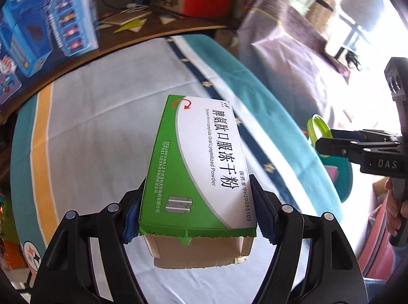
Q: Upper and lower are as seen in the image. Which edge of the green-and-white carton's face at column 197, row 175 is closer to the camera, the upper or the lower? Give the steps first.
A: Normal (right, down, forward): (0.15, -0.63, -0.76)
Result: The lower edge
